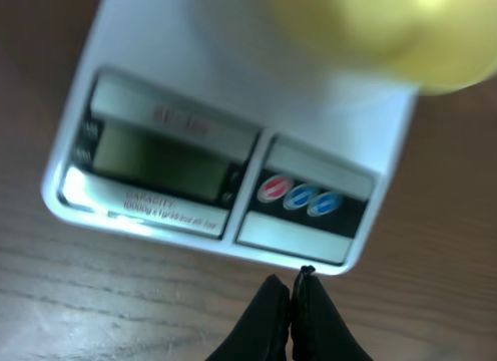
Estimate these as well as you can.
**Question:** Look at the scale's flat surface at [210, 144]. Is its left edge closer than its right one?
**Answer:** yes

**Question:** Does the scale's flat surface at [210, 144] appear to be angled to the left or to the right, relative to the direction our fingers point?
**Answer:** to the right

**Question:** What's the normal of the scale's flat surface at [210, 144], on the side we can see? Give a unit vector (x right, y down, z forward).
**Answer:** x=0.26, y=0.20, z=-0.94

